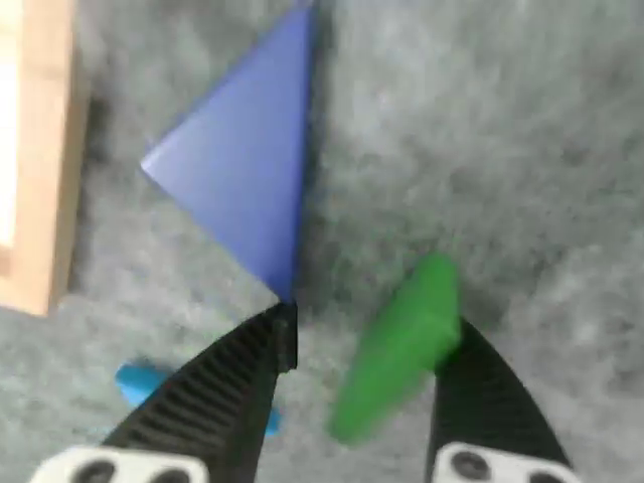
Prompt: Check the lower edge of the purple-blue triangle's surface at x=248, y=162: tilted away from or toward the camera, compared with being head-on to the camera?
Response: away

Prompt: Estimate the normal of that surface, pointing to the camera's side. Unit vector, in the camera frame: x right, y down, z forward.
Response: [-0.04, 0.46, -0.89]

